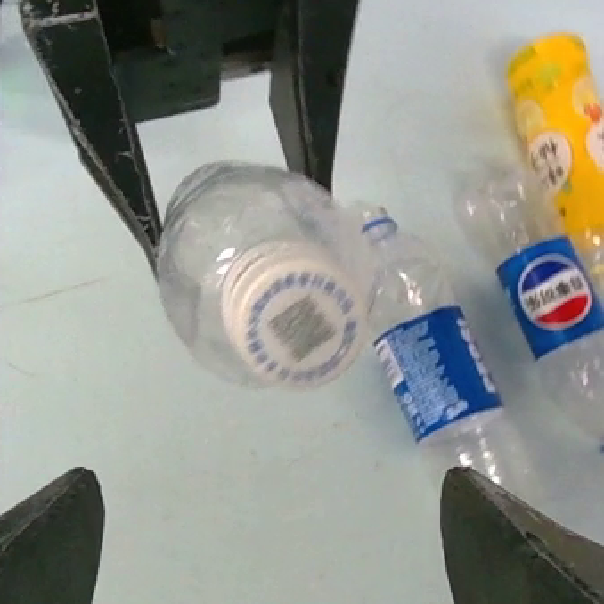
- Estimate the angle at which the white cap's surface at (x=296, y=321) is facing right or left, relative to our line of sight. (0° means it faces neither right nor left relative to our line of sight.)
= 10° right.
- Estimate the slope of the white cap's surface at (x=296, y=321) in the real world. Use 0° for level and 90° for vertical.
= 41°.
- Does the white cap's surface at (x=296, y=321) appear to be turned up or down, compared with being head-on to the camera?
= Down.
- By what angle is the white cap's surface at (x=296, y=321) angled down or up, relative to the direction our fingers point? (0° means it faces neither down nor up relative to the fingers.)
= 31° up.
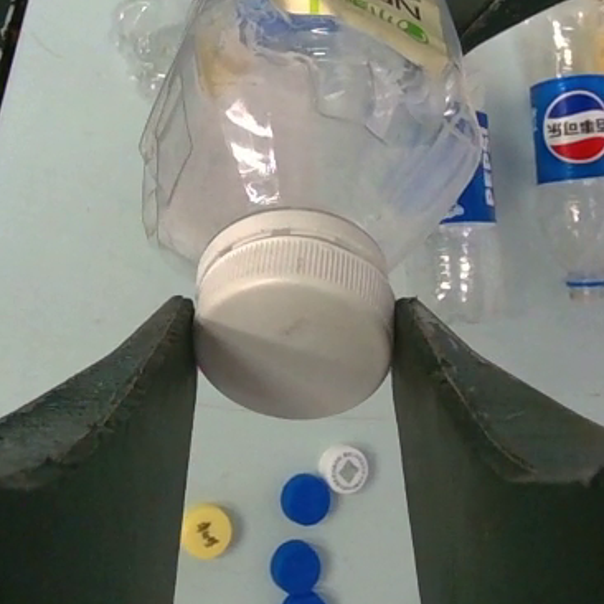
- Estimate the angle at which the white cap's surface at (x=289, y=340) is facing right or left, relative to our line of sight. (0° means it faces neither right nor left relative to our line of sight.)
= 3° left.
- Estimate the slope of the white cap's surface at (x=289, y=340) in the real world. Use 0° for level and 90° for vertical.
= 43°.
